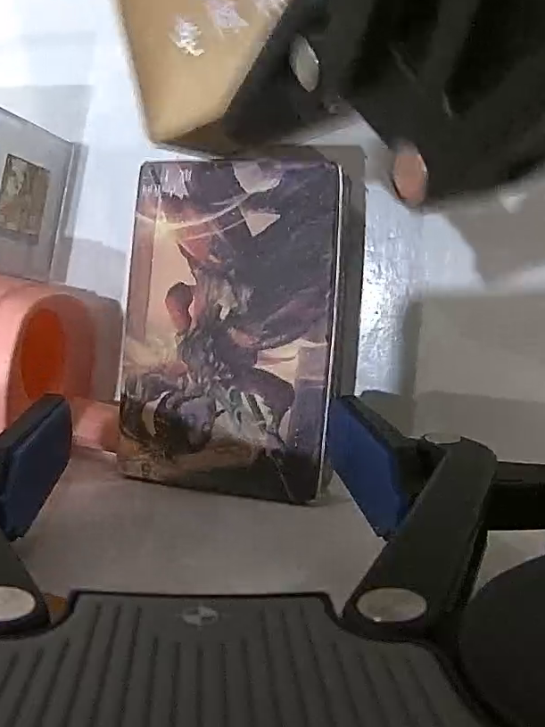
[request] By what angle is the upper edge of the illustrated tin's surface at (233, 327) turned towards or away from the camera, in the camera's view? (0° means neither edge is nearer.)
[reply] 0 degrees
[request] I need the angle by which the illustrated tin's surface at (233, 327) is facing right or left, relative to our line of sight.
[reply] 18 degrees left
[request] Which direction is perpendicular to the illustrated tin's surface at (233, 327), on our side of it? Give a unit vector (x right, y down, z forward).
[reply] (-0.25, 0.05, -0.97)
